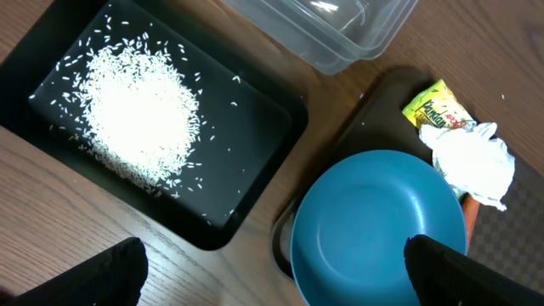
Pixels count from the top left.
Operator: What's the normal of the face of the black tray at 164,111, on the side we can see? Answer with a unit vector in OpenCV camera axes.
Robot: x=0.14, y=-0.03, z=-0.99
